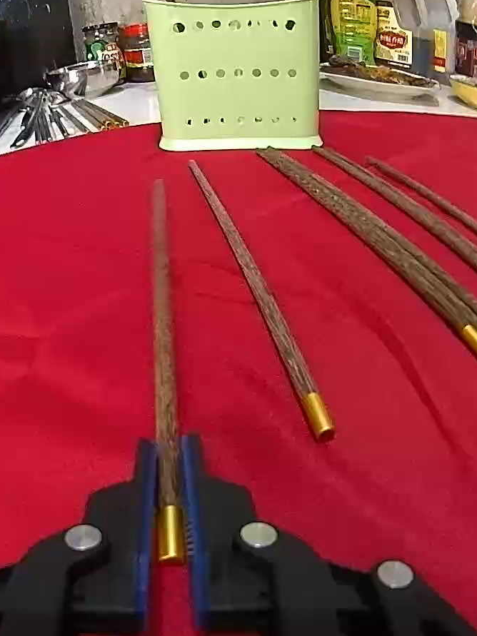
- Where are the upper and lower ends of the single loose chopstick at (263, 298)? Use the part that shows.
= (191, 160) and (327, 440)
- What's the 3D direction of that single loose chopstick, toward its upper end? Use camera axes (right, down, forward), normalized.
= x=-0.24, y=-0.62, z=0.75
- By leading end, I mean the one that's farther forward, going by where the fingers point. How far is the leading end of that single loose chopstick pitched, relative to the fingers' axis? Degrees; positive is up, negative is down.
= 27
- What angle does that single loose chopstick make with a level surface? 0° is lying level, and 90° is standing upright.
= 1°
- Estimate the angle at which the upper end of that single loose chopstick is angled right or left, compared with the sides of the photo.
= Left by 26°
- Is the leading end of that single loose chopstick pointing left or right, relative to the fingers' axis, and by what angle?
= Left by 7°
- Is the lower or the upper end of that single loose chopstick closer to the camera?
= Lower
